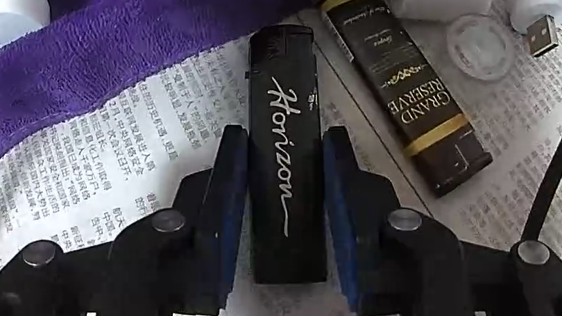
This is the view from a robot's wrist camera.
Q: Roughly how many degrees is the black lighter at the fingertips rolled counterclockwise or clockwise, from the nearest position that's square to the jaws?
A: 2° CCW
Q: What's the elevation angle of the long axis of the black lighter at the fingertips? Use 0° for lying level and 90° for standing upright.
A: 3°
